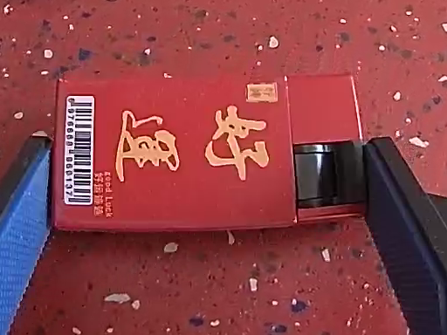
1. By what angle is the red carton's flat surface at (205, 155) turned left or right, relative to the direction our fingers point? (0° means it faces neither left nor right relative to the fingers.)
1° right
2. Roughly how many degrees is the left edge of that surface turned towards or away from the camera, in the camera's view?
1° towards the camera
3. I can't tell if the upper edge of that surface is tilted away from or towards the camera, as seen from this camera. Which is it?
away from the camera
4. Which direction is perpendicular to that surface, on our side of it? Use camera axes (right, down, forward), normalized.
[0.05, -0.16, -0.99]
